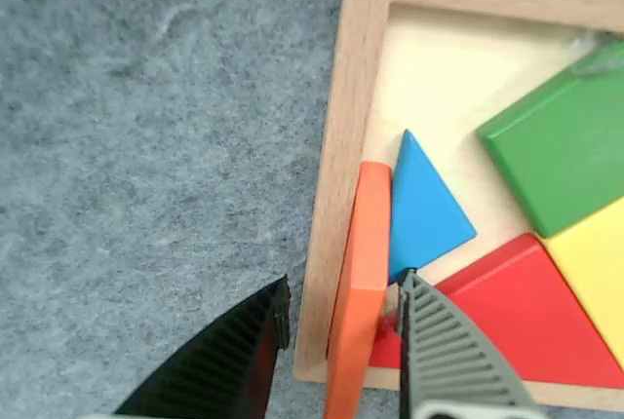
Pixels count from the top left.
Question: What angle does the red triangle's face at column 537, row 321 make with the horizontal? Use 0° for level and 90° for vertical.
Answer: 0 degrees

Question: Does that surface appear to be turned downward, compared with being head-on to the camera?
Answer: Yes

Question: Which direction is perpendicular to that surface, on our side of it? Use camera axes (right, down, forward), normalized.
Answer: [-0.01, 0.40, -0.92]

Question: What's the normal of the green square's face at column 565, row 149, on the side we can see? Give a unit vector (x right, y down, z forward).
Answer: [-0.01, 0.39, -0.92]

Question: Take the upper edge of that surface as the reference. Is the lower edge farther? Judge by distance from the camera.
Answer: Yes

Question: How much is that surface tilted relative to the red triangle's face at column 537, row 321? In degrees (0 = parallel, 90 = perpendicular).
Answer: 0 degrees

